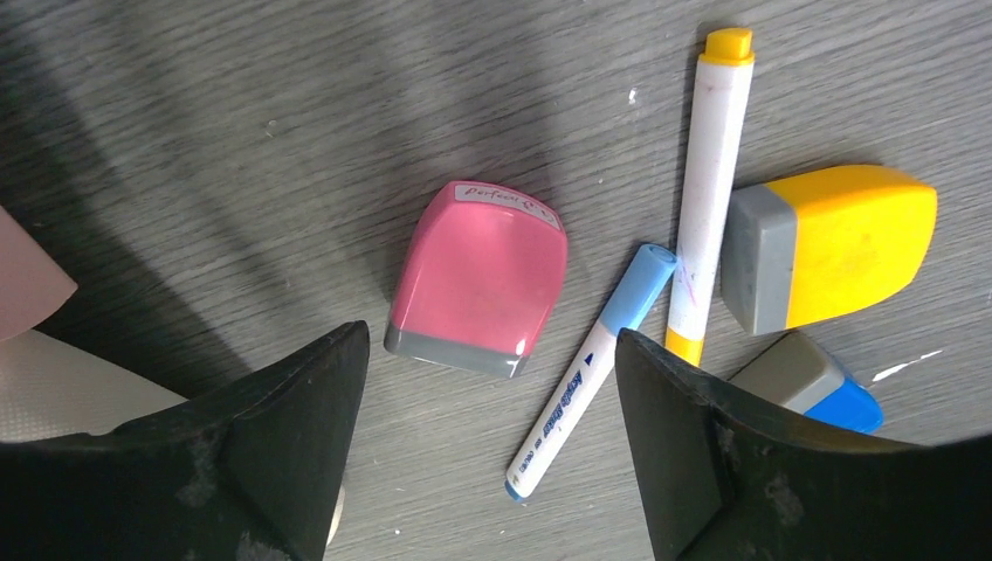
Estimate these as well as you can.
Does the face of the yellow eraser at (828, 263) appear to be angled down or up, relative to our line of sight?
Down
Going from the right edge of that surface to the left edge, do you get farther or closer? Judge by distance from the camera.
Closer
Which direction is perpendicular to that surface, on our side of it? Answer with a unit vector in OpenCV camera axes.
[0.10, 0.53, -0.84]
